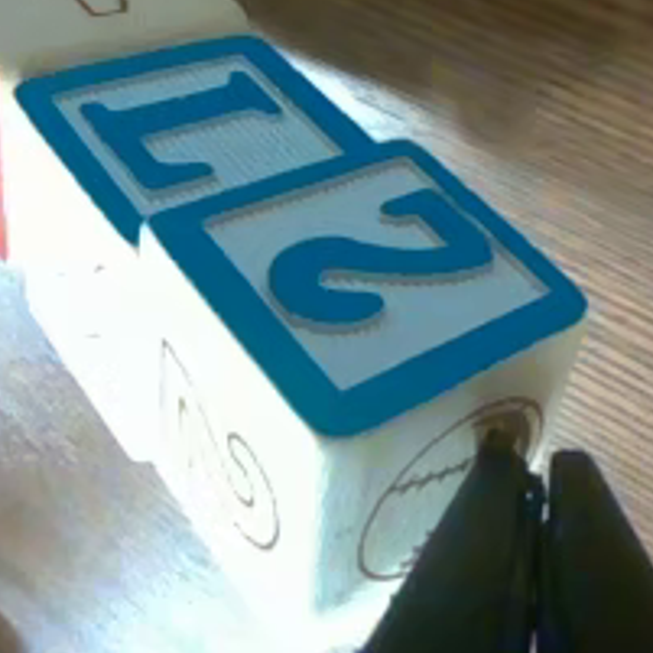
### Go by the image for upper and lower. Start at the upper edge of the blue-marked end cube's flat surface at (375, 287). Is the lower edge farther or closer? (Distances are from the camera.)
Closer.

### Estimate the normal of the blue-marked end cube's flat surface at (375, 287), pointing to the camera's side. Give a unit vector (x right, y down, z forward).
x=0.05, y=-0.68, z=-0.73

